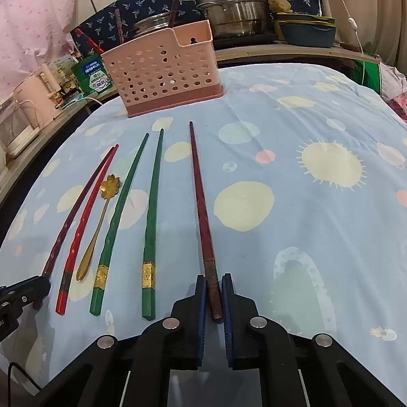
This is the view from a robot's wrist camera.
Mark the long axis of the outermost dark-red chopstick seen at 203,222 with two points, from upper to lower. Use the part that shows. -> 190,121 and 218,322
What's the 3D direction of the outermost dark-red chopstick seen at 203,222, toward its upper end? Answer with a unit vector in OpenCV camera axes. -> (-0.11, -0.71, 0.69)
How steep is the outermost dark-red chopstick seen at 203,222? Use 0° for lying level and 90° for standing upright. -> 1°.
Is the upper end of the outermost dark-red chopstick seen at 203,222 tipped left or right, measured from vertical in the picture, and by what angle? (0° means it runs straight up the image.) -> Left by 8°.
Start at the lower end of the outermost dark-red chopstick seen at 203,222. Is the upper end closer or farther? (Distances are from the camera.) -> Farther.
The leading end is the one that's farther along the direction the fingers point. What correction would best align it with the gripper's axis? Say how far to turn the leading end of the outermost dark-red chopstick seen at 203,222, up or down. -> Turn it down by 38°.
